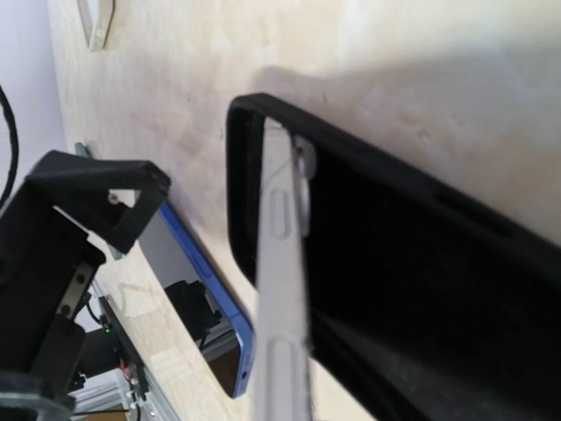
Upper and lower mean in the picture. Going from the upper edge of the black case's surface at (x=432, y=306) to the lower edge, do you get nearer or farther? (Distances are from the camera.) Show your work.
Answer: Normal (right, down, forward): (-0.82, 0.25, -0.51)
Result: Farther.
